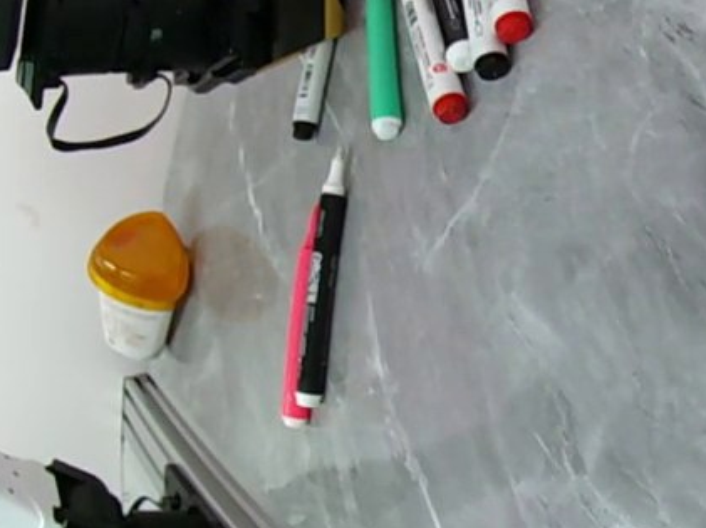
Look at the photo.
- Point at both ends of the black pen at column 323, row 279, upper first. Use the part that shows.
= column 341, row 149 and column 312, row 408
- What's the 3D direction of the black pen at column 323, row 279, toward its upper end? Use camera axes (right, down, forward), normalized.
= (0.13, -0.99, 0.04)
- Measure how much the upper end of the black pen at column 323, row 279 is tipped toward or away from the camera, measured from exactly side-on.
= 1° away
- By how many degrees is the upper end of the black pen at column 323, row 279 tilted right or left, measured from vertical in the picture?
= 7° right
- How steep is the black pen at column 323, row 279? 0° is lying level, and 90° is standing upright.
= 0°
